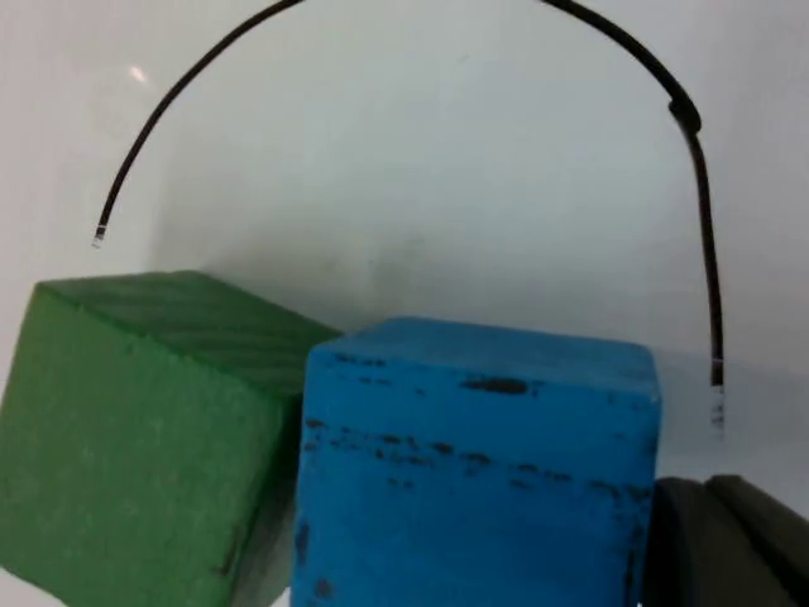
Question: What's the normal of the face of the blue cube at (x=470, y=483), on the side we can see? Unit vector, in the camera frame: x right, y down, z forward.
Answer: [-0.30, 0.01, -0.95]

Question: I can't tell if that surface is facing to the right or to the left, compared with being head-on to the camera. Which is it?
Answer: Left

